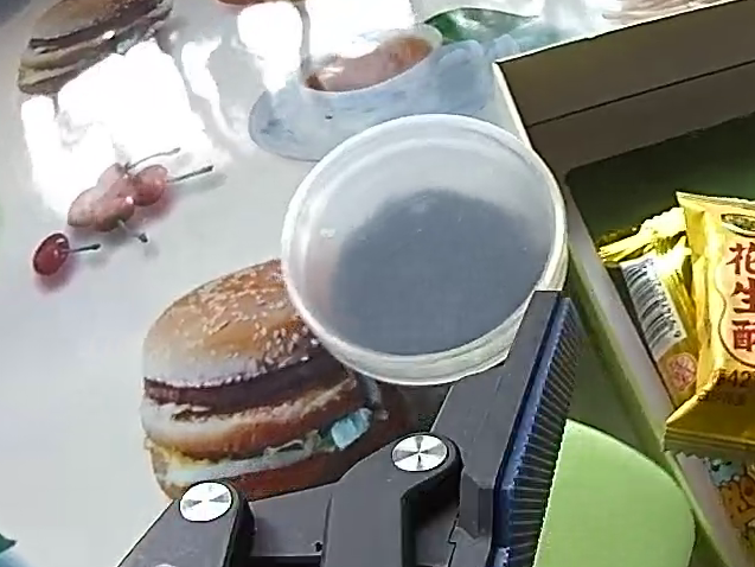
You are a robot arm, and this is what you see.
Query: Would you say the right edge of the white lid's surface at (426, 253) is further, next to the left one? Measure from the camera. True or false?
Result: False
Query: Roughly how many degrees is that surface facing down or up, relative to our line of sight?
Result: 30 deg up
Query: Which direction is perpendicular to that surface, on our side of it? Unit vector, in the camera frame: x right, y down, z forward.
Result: (-0.23, -0.45, -0.86)
